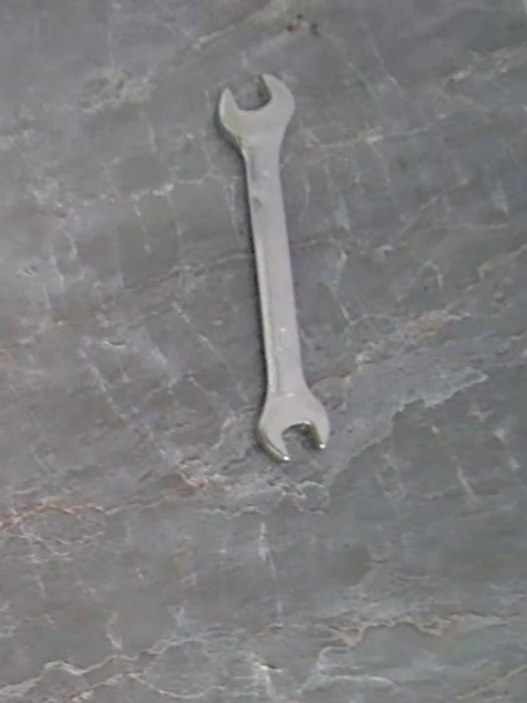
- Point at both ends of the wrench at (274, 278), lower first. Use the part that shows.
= (293, 458) and (253, 77)
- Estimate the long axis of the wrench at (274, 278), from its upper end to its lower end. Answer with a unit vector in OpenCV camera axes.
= (0.16, 0.87, -0.46)
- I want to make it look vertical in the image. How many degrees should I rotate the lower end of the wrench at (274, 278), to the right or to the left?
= turn it to the left by 6 degrees
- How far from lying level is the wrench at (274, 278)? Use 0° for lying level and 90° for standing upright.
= 1 degree
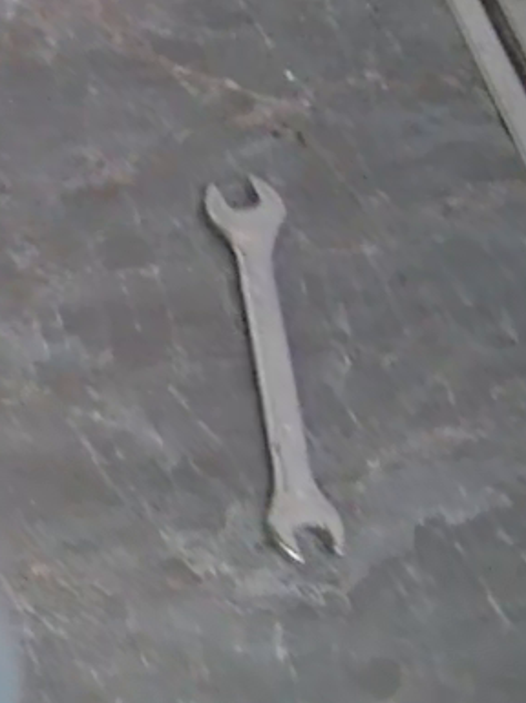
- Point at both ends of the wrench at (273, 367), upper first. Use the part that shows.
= (241, 178) and (306, 560)
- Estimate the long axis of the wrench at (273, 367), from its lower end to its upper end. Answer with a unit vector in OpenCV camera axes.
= (-0.14, -0.88, 0.46)
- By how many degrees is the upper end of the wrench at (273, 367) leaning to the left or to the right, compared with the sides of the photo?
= to the left by 10 degrees
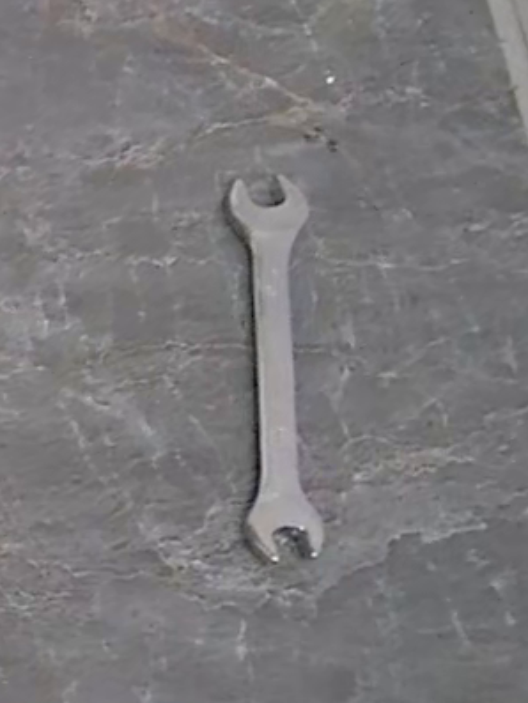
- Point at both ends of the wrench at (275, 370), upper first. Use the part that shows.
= (268, 173) and (282, 561)
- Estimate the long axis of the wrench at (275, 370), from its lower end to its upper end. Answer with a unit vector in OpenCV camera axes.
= (-0.07, -0.83, 0.56)
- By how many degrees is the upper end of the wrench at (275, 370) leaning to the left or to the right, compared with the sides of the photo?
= to the left by 2 degrees
